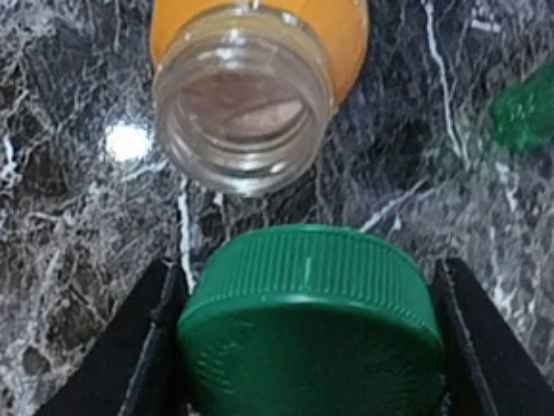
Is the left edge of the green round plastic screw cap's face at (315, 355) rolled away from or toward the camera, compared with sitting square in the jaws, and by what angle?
Away by 1 deg
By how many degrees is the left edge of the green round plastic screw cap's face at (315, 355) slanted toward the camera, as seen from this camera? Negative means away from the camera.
-1
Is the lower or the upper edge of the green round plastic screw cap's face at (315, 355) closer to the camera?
Upper
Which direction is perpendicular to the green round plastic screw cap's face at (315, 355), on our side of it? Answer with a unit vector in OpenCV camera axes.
(-0.06, 0.58, -0.82)
